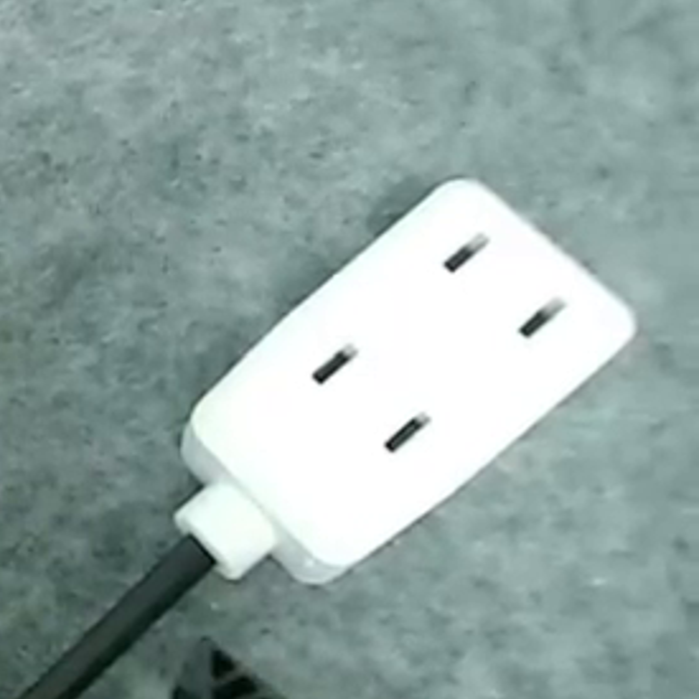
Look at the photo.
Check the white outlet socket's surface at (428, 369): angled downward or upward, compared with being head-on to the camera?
up

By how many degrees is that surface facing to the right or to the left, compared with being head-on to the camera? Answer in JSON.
{"direction": "right", "degrees": 13}

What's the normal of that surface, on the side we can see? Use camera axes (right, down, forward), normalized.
x=0.16, y=-0.33, z=-0.93

